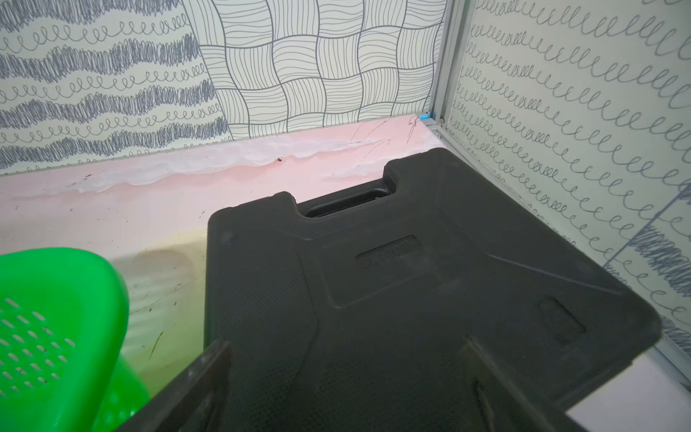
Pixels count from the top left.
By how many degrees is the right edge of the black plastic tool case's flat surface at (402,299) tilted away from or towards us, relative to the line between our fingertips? Towards us by 2 degrees.
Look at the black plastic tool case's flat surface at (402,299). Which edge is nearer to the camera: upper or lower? The lower edge.
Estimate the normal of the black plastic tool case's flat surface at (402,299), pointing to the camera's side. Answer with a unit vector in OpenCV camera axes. (-0.03, -0.71, -0.70)
